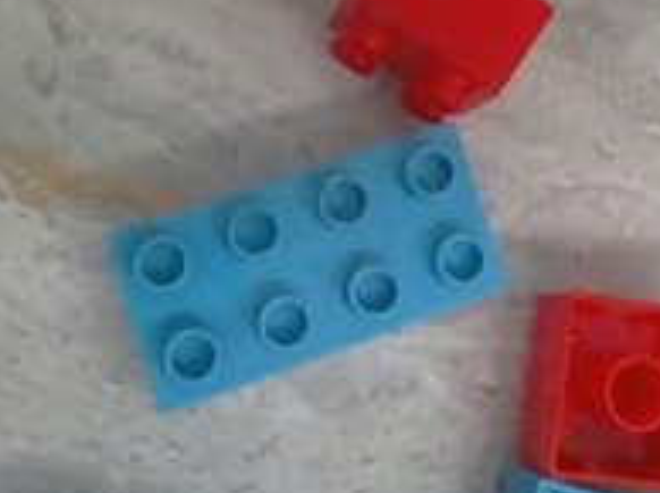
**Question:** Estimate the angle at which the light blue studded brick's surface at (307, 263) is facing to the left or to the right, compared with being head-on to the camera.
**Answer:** right by 6°

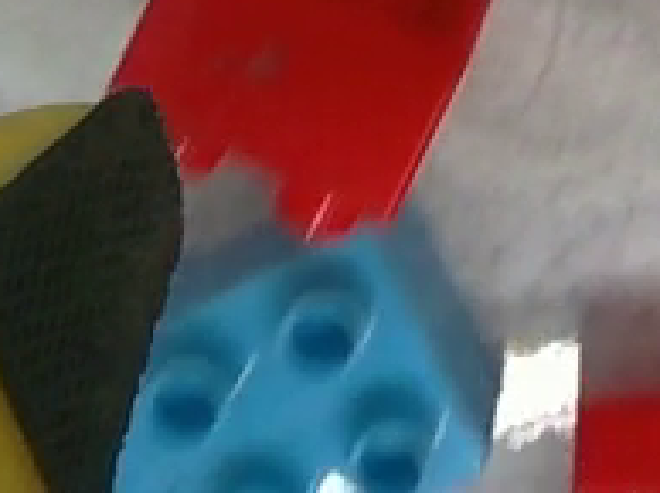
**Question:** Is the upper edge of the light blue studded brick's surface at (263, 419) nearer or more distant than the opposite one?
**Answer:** nearer

